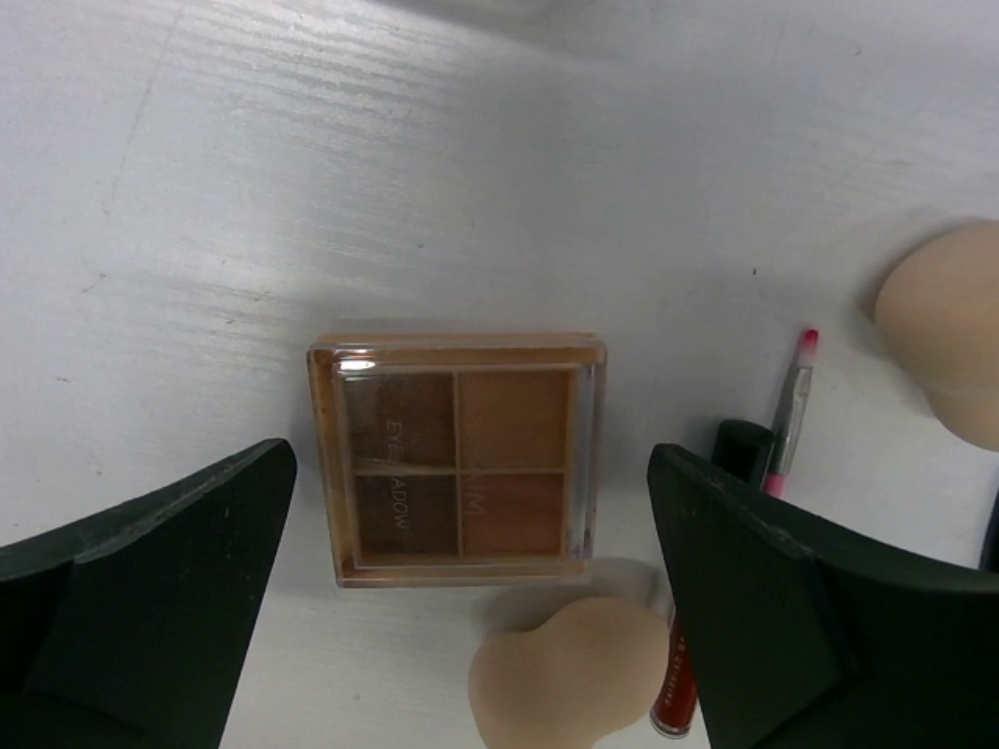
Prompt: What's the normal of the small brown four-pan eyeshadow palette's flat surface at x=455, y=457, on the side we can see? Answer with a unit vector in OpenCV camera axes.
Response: [0.06, 0.36, -0.93]

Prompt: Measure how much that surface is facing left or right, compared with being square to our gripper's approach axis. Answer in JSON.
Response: {"direction": "right", "degrees": 3}

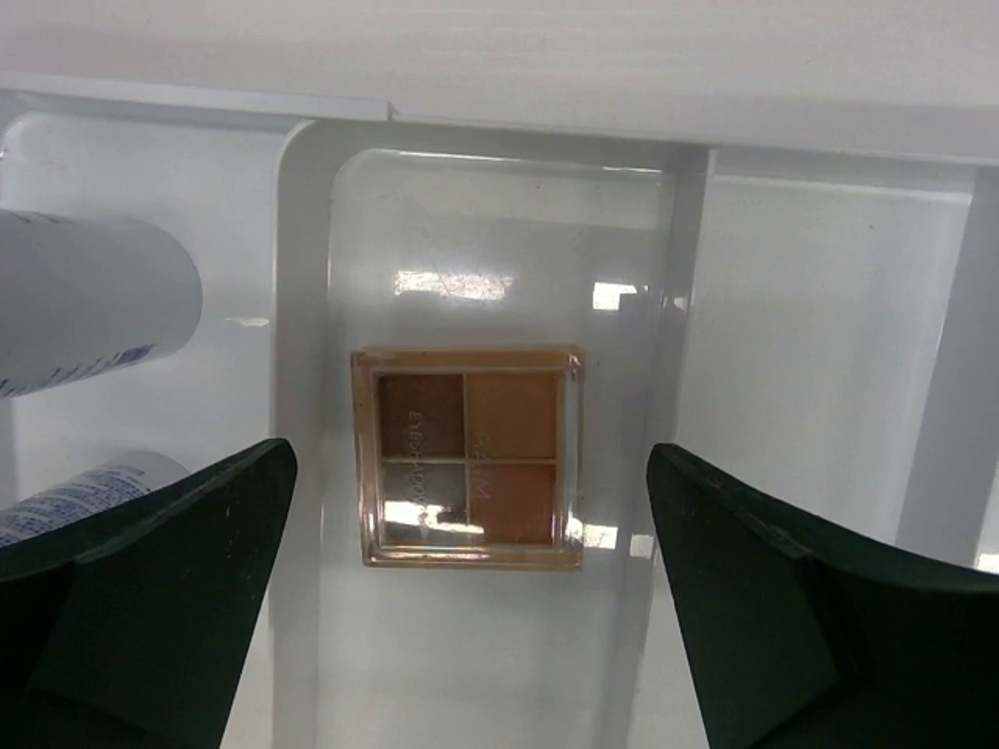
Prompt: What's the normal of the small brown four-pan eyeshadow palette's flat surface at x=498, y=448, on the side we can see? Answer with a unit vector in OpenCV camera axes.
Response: [-0.11, 0.14, -0.98]

